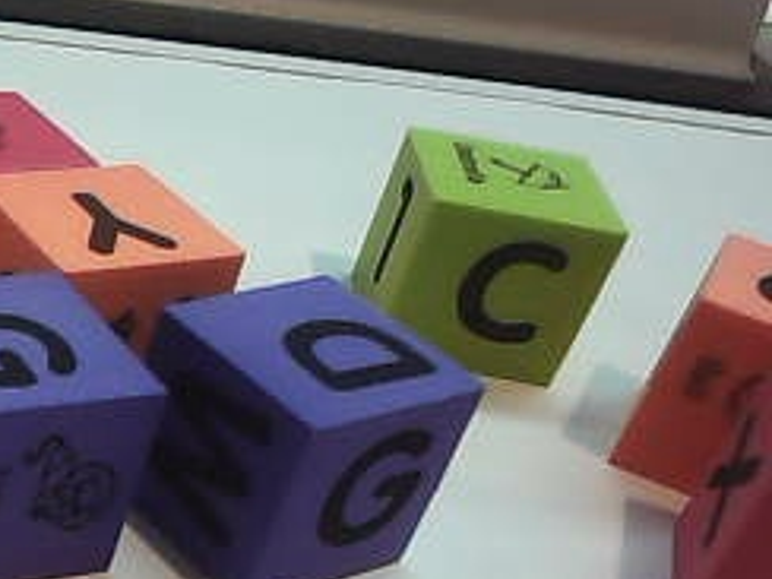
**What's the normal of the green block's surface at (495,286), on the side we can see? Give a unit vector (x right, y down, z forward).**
(0.14, 0.47, -0.87)

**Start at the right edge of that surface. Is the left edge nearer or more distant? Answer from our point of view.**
nearer

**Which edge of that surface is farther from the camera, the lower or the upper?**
the lower edge

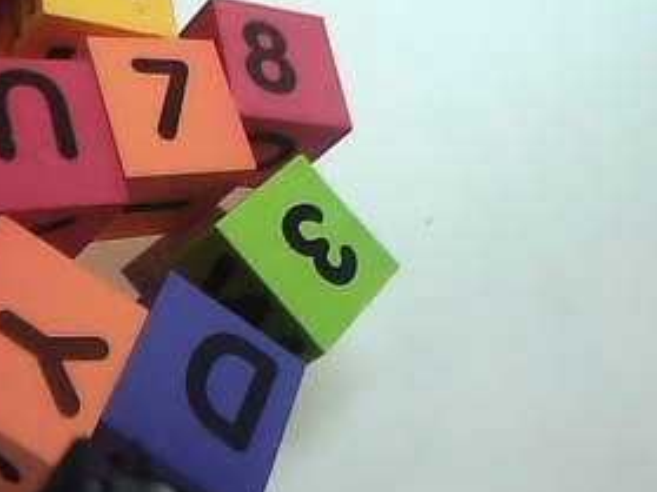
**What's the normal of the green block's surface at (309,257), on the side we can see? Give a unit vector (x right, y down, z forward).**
(0.56, -0.42, -0.71)

